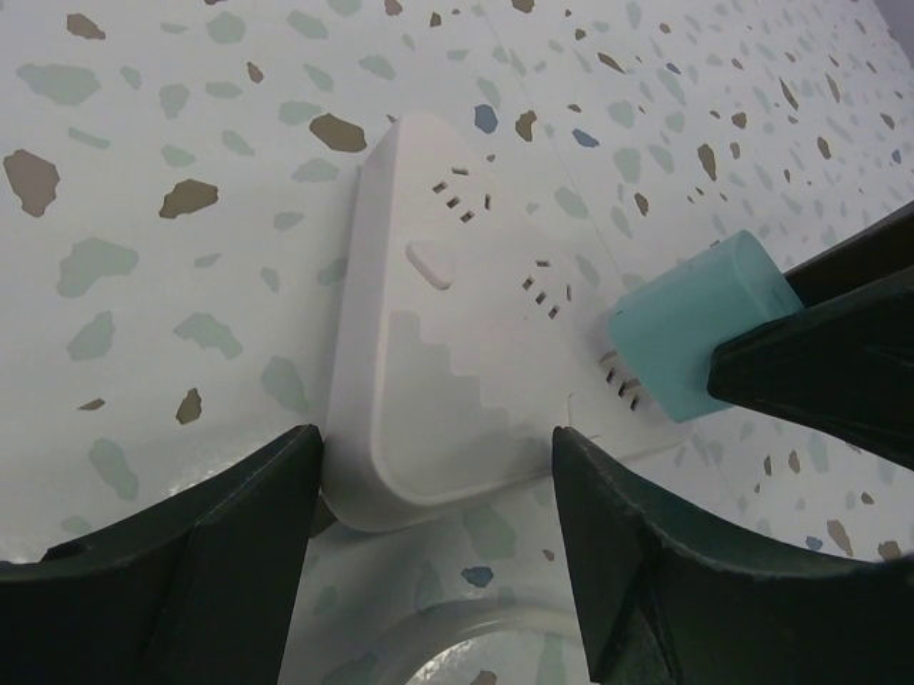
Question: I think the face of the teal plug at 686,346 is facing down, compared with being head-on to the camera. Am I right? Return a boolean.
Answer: true

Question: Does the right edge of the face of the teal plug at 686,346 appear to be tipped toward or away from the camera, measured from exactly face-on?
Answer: toward the camera

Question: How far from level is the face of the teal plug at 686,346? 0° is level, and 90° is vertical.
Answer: 77 deg

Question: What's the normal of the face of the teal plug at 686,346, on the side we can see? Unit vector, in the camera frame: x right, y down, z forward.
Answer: [-0.52, 0.47, -0.71]

